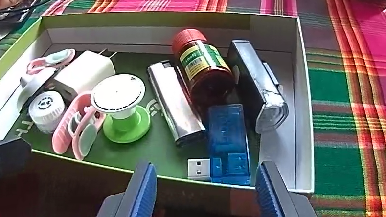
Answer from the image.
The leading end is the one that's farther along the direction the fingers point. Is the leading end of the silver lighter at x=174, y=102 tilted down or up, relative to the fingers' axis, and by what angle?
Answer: Up by 29 deg.
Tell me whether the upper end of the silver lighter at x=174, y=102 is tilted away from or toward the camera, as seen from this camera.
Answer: Away.
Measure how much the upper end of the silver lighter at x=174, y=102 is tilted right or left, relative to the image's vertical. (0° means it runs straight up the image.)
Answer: Left by 24 deg.
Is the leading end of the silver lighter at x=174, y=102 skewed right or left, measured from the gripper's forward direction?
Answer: Left.
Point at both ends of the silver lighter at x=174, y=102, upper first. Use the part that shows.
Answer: x=156, y=62 and x=192, y=141
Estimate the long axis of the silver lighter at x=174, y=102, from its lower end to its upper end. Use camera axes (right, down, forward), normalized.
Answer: (-0.34, -0.68, 0.65)
